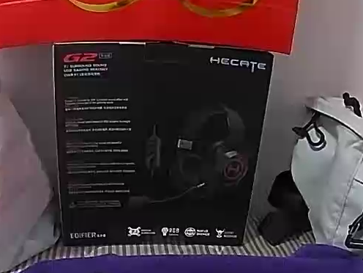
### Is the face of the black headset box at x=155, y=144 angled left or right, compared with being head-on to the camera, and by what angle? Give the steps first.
Normal (right, down, forward): x=0.13, y=0.30, z=-0.95
Result: Right by 5°.

